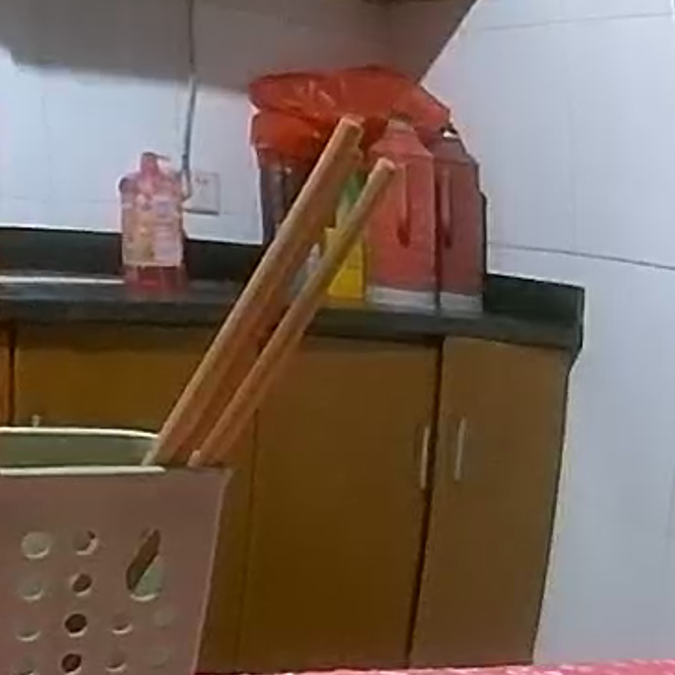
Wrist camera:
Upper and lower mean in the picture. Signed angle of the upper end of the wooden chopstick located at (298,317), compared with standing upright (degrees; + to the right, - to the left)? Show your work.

Ends: upper (387,161); lower (202,471)
Axis, lower to upper (right, down, forward): x=0.55, y=-0.82, z=-0.15
Up: x=0.10, y=-0.99, z=-0.04
Result: 28

